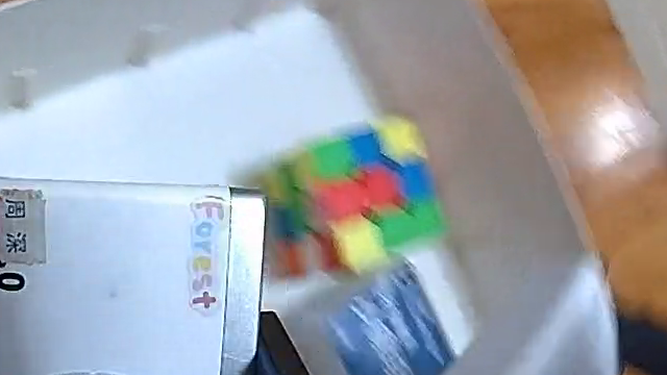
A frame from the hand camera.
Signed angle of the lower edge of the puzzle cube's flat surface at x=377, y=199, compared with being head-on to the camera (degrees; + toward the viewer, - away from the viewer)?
14
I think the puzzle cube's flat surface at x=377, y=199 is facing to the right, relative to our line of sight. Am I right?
yes
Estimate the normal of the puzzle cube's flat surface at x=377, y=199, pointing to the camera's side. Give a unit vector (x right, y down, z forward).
x=0.45, y=-0.23, z=-0.86
